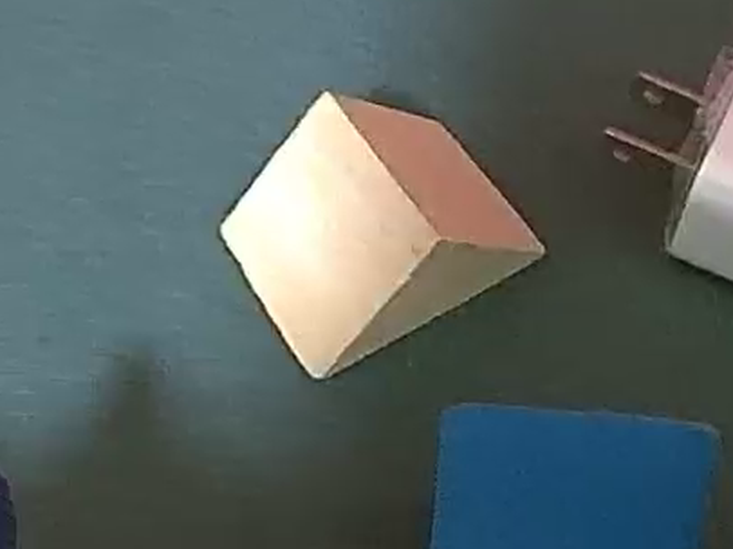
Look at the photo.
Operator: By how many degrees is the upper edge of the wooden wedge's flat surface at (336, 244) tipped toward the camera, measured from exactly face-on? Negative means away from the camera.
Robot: -7
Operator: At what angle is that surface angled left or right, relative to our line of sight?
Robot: 40° left
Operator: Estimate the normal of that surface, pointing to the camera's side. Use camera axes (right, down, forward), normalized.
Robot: x=-0.61, y=-0.07, z=-0.79
